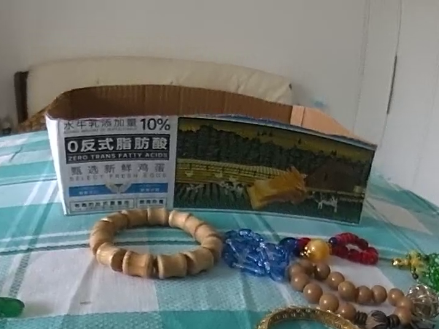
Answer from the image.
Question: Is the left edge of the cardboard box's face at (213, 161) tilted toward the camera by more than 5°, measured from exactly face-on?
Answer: Yes.

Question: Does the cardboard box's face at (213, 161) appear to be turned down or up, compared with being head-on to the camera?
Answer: Down.

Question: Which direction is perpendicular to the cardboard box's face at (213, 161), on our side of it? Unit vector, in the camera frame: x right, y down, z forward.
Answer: x=0.28, y=0.28, z=-0.92

